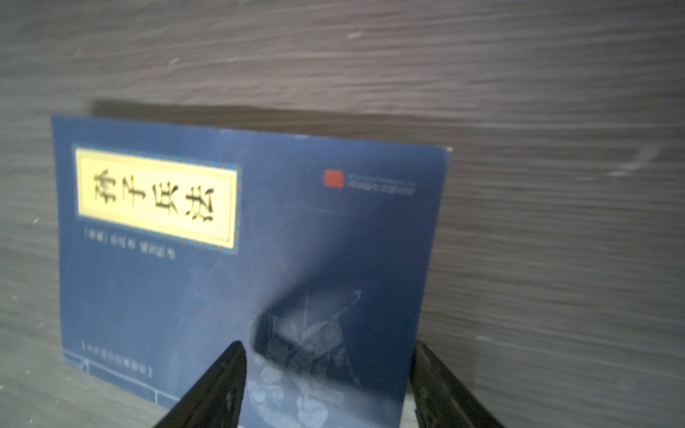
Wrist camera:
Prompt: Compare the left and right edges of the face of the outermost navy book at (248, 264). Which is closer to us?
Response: The right edge.

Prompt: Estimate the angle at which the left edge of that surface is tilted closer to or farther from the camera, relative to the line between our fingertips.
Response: Farther from the camera by 15°.

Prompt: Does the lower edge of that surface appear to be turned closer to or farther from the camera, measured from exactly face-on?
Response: Farther from the camera.

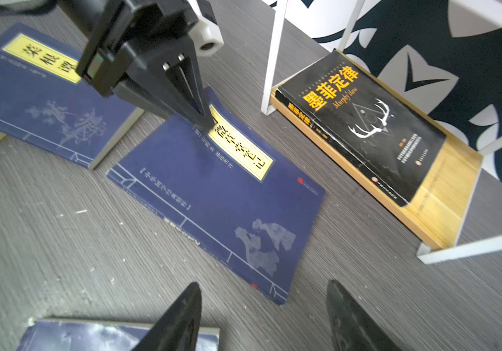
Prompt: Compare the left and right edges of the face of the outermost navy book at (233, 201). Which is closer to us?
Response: The left edge.

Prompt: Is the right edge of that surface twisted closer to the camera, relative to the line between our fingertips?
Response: No.

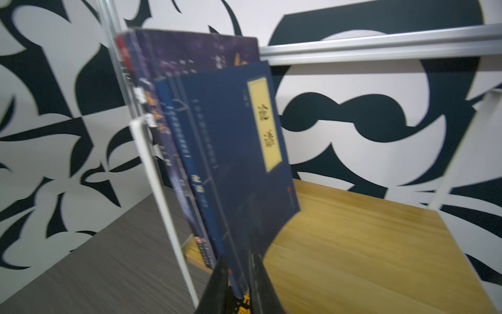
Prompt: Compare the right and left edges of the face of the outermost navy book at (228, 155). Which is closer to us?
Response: The left edge.

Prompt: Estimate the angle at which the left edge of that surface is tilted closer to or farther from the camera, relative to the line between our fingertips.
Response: Closer to the camera by 46°.

